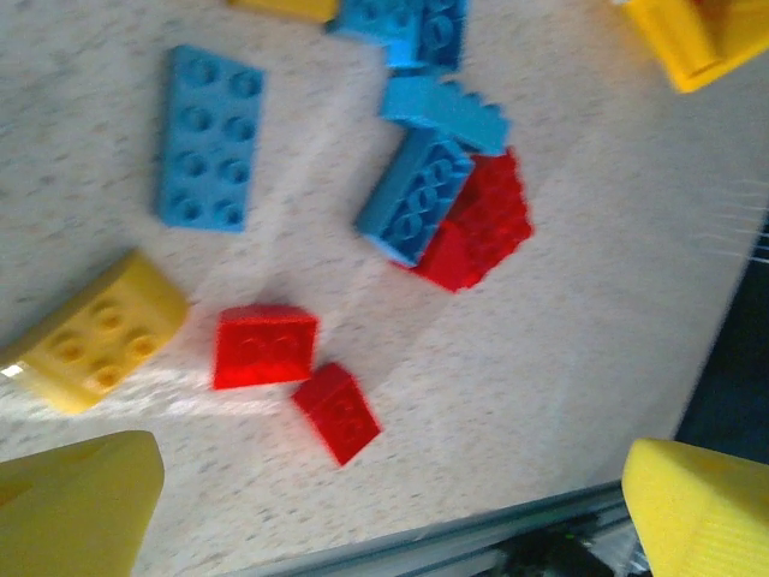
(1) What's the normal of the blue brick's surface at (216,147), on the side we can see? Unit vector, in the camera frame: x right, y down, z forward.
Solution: (0.57, 0.26, -0.78)
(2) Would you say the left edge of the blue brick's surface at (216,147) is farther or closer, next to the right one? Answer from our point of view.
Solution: closer
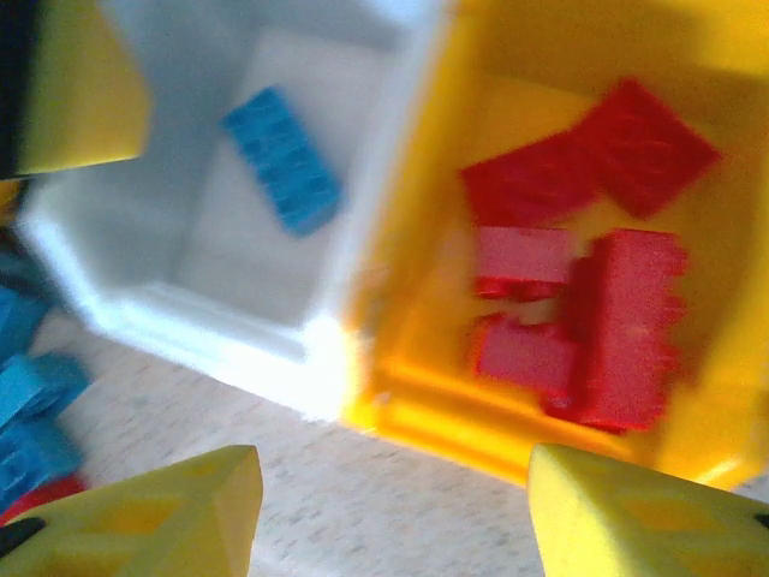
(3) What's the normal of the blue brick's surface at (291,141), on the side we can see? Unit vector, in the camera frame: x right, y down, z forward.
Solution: (-0.13, -0.10, -0.99)
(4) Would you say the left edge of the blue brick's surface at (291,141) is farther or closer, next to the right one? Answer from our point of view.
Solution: farther
